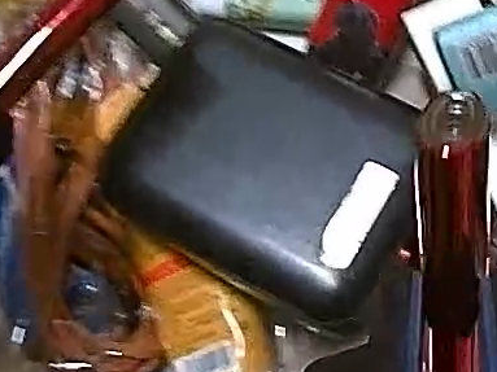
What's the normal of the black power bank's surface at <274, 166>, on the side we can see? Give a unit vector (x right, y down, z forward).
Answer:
(-0.27, -0.30, -0.92)
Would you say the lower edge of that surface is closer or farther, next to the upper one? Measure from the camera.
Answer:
closer
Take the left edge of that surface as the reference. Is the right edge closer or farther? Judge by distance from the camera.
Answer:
closer
